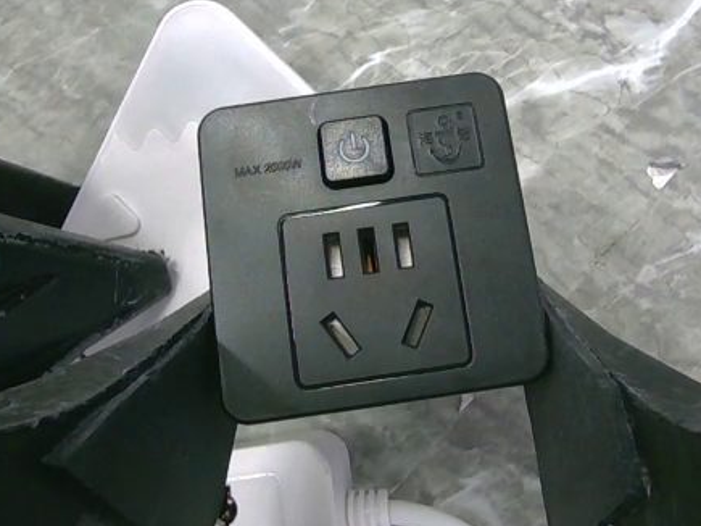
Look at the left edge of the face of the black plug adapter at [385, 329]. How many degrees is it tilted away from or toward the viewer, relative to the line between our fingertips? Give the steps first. Normal (right, down, forward): (-0.07, -0.06, -1.00)
Line between the fingertips: (0.99, 0.00, -0.10)
Result: Toward by 2 deg
